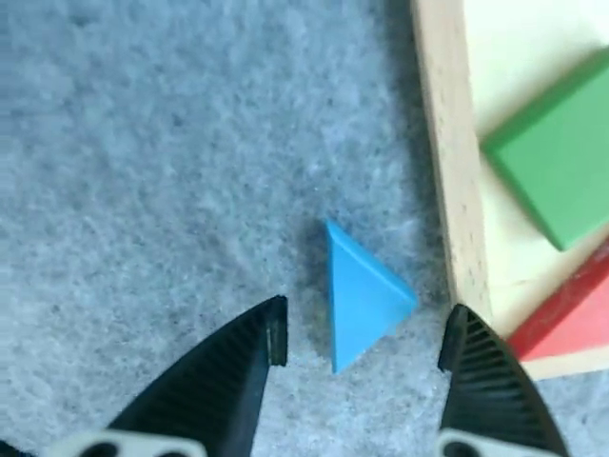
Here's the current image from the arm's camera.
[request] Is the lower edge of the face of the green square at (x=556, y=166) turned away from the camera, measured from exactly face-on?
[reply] yes
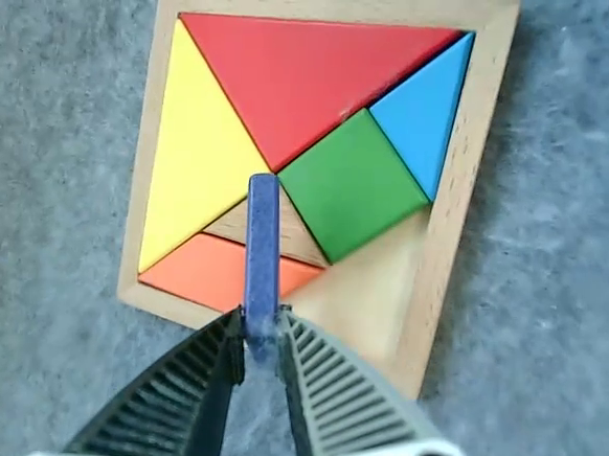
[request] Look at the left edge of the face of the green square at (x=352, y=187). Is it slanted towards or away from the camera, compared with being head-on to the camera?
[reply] away
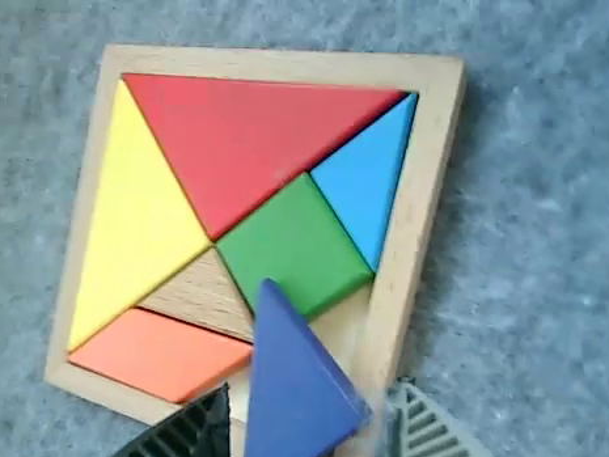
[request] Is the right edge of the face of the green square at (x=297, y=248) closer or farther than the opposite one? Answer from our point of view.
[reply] closer
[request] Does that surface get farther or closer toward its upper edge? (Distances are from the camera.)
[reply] farther
